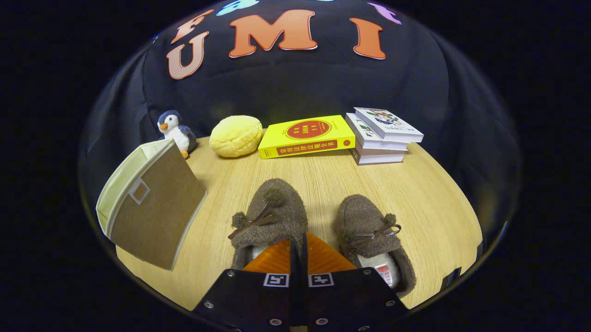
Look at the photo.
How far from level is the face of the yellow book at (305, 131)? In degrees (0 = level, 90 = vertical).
5°
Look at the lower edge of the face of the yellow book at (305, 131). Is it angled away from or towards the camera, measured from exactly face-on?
towards
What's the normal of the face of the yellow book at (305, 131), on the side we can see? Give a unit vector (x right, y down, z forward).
(-0.18, -0.73, -0.66)
